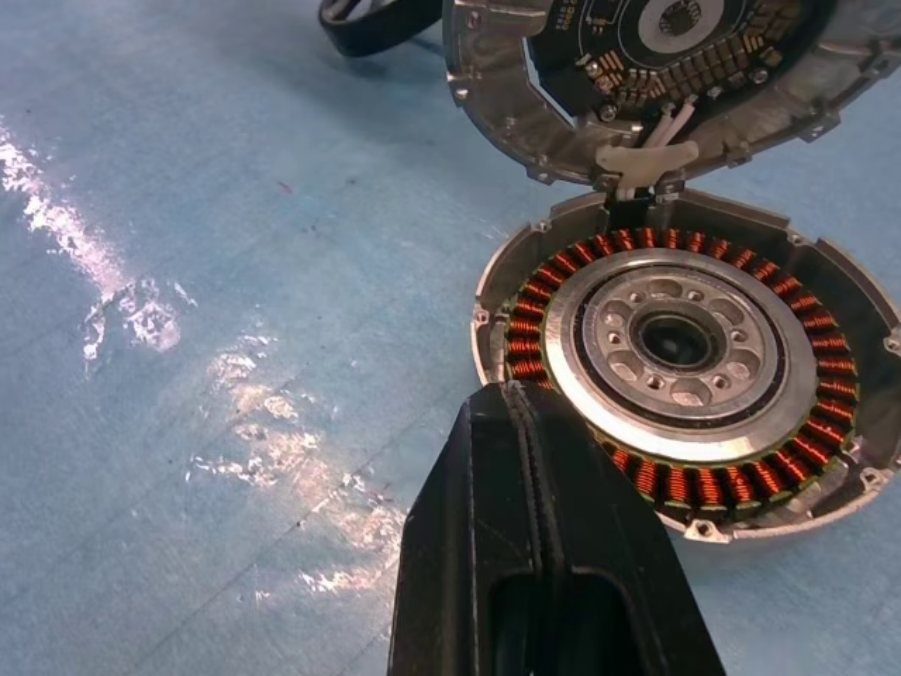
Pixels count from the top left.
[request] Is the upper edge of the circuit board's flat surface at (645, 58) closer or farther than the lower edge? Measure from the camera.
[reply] Closer
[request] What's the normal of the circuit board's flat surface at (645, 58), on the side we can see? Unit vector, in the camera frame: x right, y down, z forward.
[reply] x=0.00, y=0.89, z=-0.46
